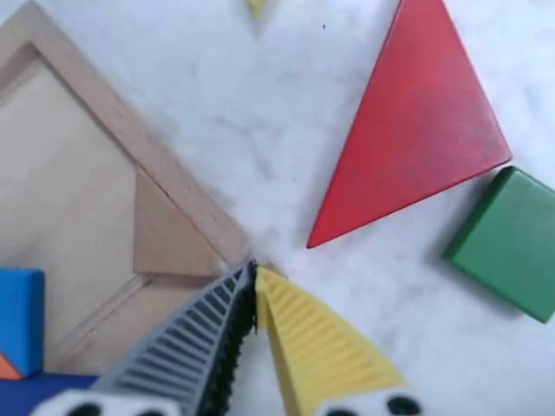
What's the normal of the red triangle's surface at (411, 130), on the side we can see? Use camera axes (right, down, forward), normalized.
(-0.11, -0.01, -0.99)
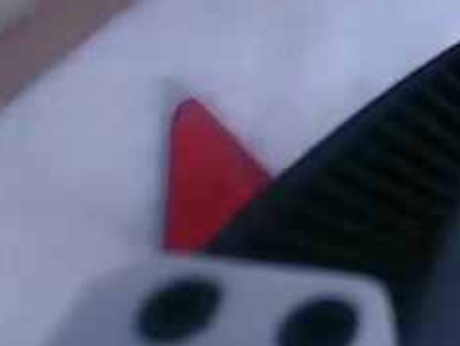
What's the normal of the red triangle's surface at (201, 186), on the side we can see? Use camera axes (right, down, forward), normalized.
(-0.33, 0.45, -0.83)
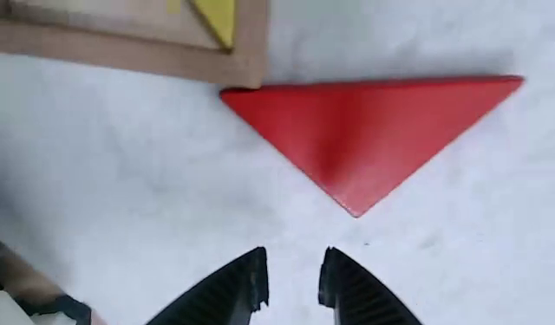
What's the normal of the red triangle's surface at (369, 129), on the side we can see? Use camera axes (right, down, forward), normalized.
(-0.10, 0.39, -0.91)
